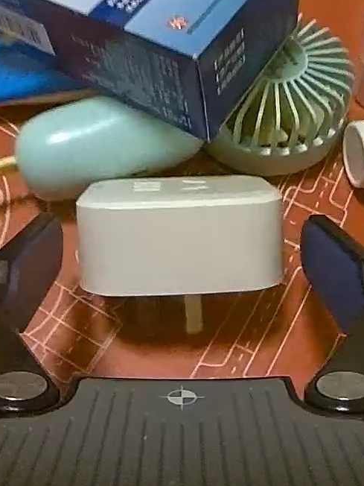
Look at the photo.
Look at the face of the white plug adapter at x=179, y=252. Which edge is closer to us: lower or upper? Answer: The upper edge
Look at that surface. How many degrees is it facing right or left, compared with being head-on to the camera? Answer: Right by 2 degrees
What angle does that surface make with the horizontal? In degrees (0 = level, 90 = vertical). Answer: 37 degrees
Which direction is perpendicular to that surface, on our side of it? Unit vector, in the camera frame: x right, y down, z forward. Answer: (0.05, 0.22, -0.97)
